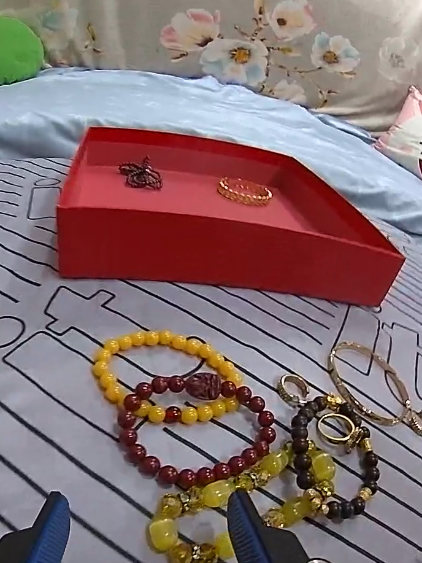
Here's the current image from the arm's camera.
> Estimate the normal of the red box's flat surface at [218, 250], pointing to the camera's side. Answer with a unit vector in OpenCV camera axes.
(0.18, 0.59, -0.79)
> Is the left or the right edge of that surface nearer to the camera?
the left edge
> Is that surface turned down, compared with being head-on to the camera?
yes
